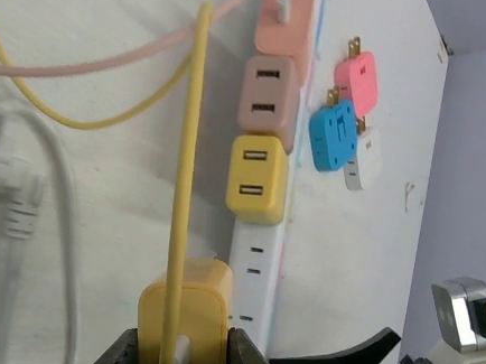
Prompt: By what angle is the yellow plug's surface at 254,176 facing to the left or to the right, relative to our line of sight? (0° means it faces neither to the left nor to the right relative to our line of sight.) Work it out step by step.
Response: Normal (right, down, forward): x=-0.21, y=-0.14, z=-0.97
Result: Left by 10°.

